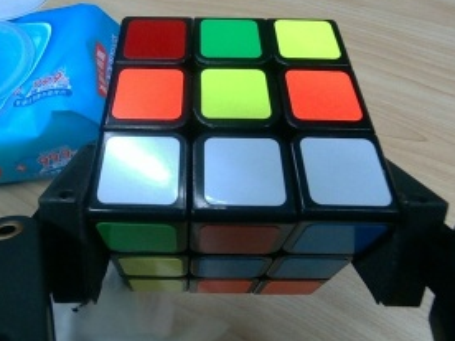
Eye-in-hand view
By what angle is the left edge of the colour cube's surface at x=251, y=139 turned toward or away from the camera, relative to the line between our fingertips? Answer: 0°.
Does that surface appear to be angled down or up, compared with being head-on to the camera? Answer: Up.
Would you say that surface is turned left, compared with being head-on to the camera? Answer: No.
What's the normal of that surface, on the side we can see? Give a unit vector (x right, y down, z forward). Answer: x=0.10, y=-0.44, z=-0.89
